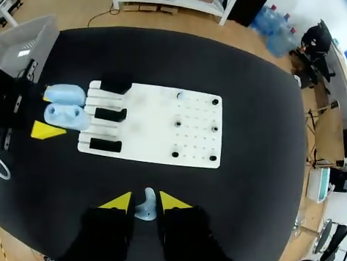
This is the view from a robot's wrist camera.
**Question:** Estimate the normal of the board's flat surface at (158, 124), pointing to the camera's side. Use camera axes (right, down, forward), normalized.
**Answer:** x=0.16, y=-0.17, z=-0.97

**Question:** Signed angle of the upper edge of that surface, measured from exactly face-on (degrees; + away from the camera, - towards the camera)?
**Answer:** 12

